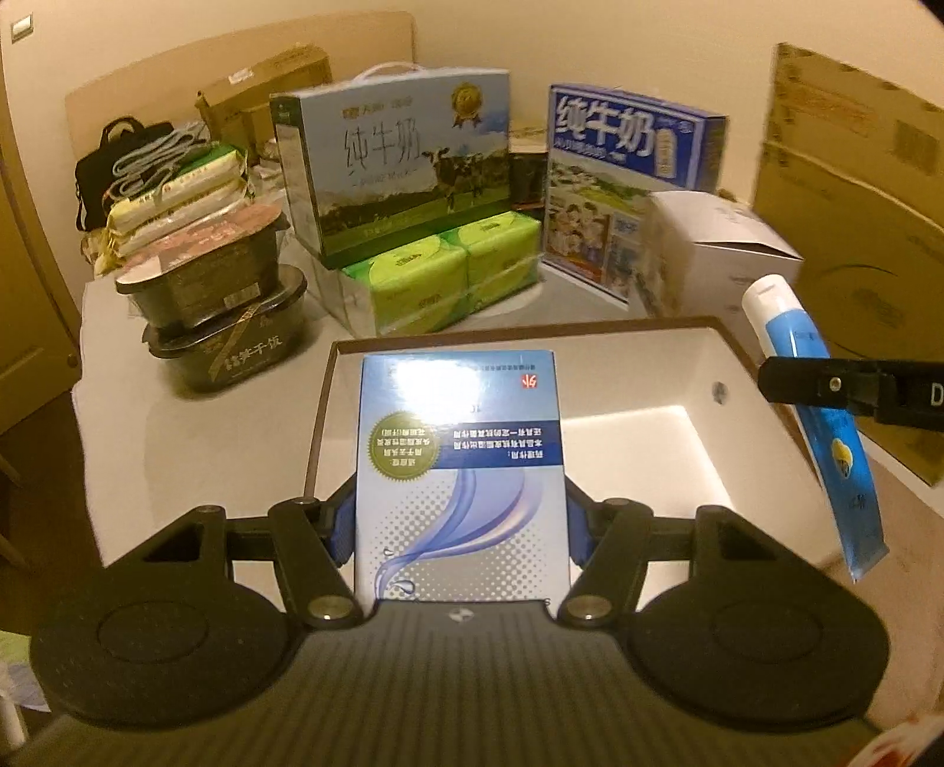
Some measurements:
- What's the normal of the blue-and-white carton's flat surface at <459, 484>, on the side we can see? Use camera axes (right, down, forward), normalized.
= [-0.01, -0.41, -0.91]
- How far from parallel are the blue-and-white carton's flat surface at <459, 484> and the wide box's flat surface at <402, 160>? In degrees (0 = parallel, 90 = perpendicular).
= 72°
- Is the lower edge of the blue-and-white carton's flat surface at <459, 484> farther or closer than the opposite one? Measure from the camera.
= closer
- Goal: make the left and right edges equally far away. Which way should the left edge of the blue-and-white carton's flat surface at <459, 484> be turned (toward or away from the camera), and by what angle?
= turn it toward the camera by 2°
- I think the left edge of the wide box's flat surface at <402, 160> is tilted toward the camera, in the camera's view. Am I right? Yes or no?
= yes
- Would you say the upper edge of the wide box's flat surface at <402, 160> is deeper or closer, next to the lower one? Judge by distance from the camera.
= closer
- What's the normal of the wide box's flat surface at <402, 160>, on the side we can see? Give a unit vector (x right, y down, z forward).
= [0.62, 0.53, -0.59]
